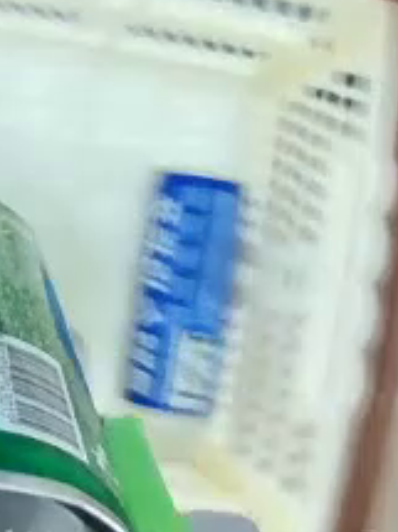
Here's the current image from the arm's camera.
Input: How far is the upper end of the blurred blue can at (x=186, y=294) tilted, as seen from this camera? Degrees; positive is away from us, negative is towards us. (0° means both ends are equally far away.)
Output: 3
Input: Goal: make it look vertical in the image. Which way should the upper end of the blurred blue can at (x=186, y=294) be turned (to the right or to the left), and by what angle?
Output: Turn it 7 degrees left
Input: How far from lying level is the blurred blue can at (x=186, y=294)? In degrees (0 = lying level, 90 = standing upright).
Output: 3 degrees
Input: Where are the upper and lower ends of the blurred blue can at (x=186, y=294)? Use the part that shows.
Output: (x=198, y=174) and (x=170, y=415)
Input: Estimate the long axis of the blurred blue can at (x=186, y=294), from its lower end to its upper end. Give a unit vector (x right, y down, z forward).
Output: [0.11, -0.99, 0.08]
